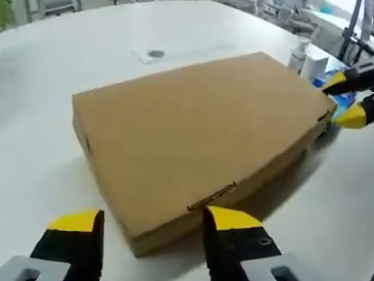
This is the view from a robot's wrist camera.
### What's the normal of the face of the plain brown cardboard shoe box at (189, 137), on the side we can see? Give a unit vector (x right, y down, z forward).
[0.15, -0.65, -0.75]

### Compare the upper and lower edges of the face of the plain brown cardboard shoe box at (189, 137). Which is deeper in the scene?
The upper edge.

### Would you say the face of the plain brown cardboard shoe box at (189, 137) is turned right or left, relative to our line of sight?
Right.

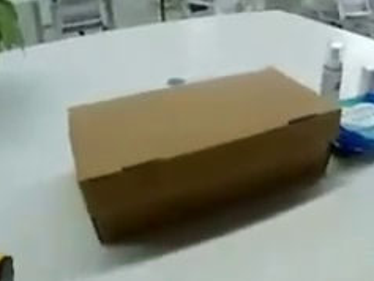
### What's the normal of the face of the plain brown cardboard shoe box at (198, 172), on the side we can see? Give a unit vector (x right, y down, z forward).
[0.36, 0.51, -0.78]

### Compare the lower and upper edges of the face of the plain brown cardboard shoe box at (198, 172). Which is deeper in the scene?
The lower edge.

